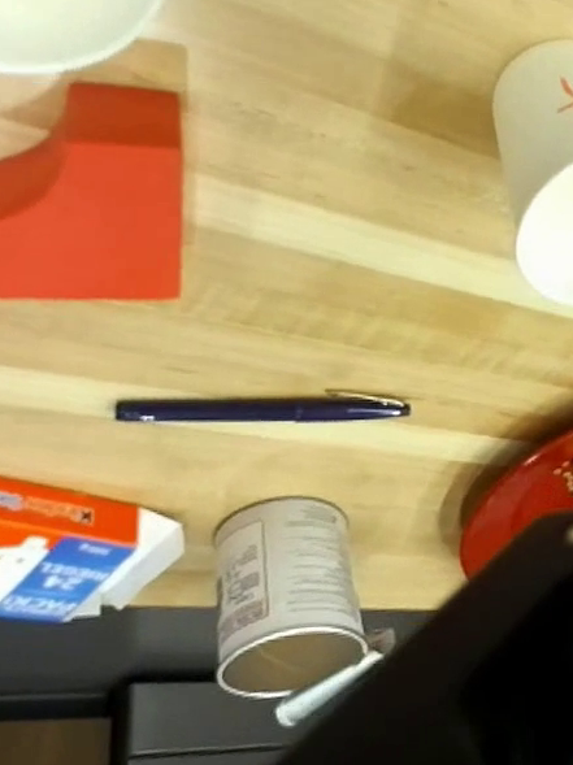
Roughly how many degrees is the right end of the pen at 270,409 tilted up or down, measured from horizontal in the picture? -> Up by 1 degree
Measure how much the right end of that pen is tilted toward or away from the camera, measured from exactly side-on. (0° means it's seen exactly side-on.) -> Away by 6 degrees
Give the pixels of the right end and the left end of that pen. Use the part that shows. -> 408,406 and 114,413
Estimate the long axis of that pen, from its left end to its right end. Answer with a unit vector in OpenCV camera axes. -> x=0.99, y=-0.01, z=0.11
